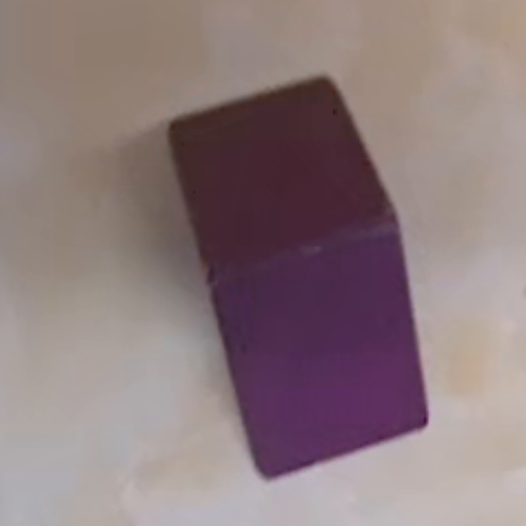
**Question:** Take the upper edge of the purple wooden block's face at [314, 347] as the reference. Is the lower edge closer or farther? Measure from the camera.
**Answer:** farther

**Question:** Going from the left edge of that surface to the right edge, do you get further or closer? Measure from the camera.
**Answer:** further

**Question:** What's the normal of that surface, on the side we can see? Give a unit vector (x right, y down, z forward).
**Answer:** x=0.24, y=0.56, z=-0.79

